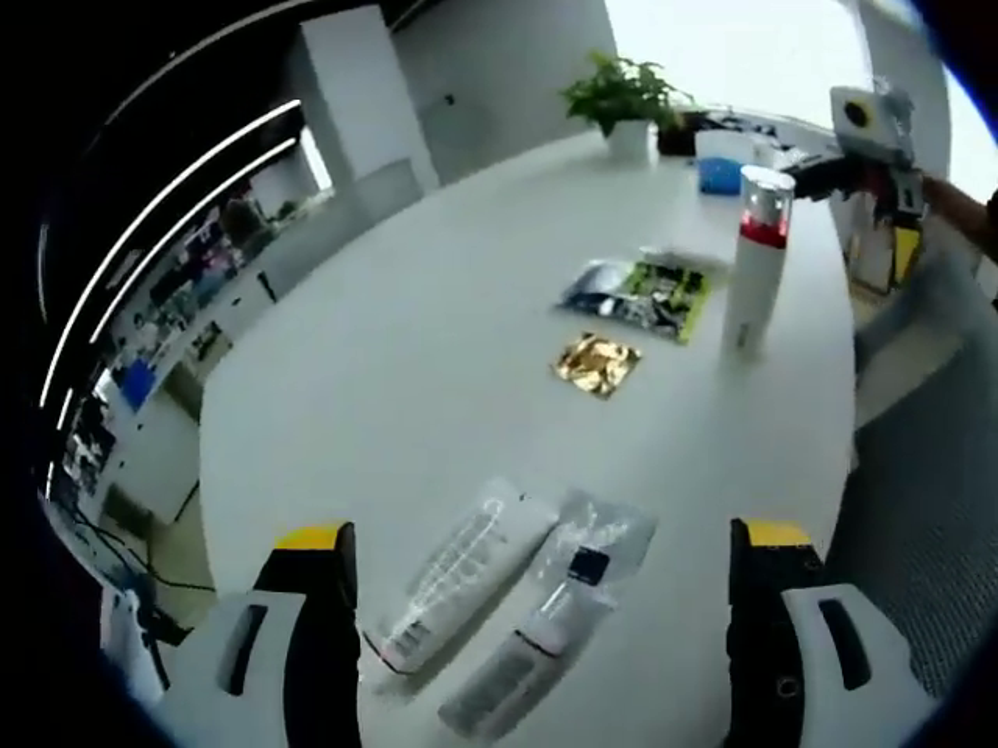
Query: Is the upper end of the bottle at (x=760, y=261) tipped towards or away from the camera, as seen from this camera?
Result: Towards
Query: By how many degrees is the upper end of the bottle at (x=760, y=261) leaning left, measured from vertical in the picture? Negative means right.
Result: -10
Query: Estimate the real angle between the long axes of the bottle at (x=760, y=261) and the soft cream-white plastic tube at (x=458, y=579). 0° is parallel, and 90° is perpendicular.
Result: 87 deg
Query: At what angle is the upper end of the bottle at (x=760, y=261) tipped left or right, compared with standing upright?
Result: 0 deg
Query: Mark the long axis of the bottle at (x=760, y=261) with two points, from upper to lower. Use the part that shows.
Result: (x=770, y=168) and (x=738, y=353)
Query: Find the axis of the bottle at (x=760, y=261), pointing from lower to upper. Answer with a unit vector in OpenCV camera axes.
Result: x=-0.25, y=-0.71, z=-0.66
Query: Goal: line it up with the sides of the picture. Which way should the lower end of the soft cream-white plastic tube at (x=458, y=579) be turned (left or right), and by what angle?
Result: Turn it right by 40 deg
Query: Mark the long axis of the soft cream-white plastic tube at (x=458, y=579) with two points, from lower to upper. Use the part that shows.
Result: (x=384, y=662) and (x=528, y=490)
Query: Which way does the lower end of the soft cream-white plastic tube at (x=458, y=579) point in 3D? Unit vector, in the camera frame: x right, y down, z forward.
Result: x=-0.61, y=0.61, z=-0.51
